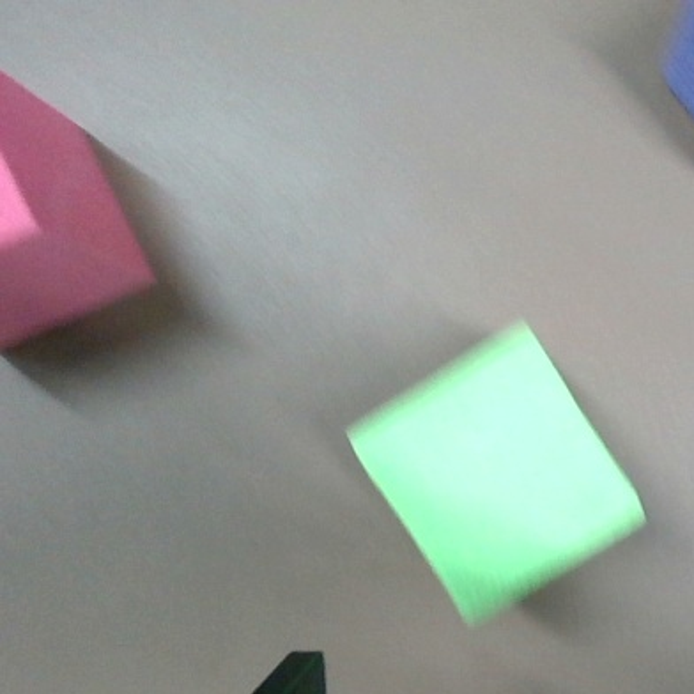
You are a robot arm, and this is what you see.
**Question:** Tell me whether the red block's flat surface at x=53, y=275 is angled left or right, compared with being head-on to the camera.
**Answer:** Right

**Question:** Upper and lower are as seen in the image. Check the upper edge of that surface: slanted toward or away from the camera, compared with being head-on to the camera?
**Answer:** Toward

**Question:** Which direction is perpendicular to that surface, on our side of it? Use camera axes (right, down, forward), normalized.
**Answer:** x=0.42, y=0.89, z=-0.19

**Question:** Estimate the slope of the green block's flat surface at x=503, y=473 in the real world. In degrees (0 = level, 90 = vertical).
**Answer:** 2°

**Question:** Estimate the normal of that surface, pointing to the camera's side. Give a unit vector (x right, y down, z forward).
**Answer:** x=-0.24, y=-0.15, z=-0.96

